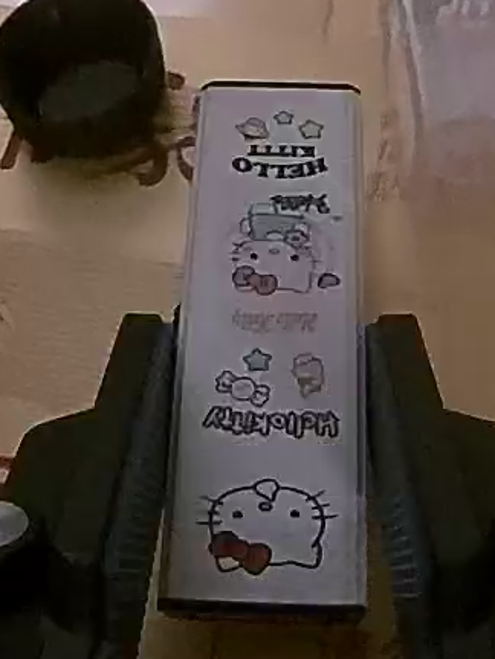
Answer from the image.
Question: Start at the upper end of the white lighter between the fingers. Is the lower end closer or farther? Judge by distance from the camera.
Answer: Closer

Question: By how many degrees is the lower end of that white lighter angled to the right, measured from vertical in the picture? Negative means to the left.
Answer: -4

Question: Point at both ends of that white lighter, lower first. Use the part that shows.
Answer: 251,615 and 288,83

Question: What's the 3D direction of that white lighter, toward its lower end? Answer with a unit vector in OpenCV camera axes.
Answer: [-0.07, 0.94, -0.33]

